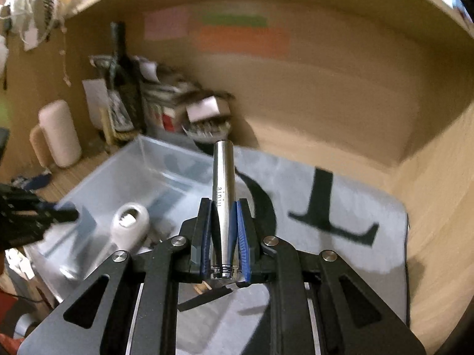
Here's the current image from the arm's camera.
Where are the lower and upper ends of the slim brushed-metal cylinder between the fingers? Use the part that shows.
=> [225, 278] and [223, 140]
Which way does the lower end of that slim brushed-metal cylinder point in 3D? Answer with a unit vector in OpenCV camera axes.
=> [0.06, 0.77, -0.63]
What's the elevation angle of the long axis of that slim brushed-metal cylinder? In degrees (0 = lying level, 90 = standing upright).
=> 8°.
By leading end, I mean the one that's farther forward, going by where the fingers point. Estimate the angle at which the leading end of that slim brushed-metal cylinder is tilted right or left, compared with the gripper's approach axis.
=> 0°.
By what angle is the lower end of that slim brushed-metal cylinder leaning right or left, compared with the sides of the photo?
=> Right by 1°.
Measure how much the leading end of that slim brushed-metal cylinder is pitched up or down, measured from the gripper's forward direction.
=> Up by 30°.
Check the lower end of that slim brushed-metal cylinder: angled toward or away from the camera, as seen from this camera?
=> Toward.
